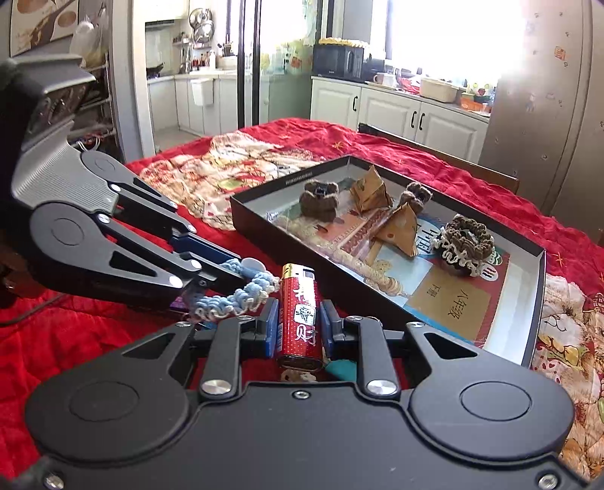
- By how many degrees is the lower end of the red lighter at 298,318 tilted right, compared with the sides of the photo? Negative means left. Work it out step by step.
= Ends: lower 298,372; upper 298,263
Result: 0
